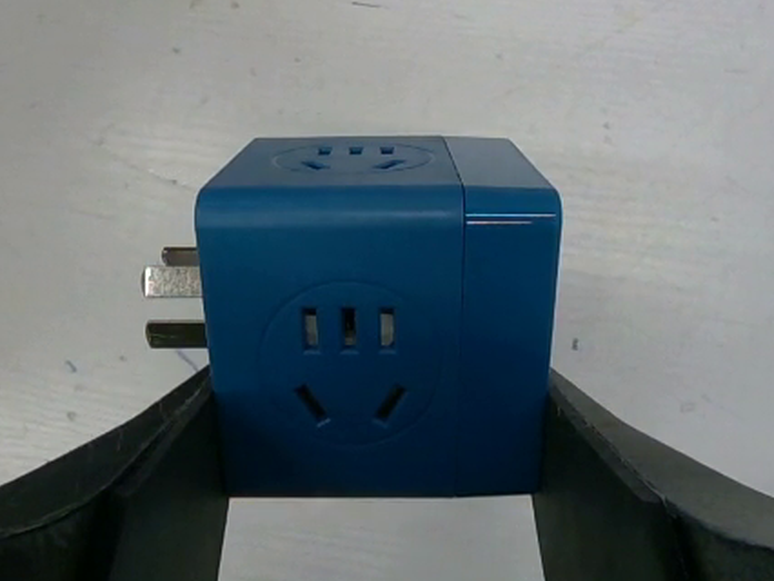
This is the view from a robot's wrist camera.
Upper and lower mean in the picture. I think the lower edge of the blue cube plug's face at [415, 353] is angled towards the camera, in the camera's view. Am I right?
no

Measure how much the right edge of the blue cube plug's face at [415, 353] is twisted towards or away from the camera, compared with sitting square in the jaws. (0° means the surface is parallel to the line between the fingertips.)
1 degree towards

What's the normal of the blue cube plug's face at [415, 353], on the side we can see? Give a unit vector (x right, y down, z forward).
x=-0.01, y=0.35, z=-0.94

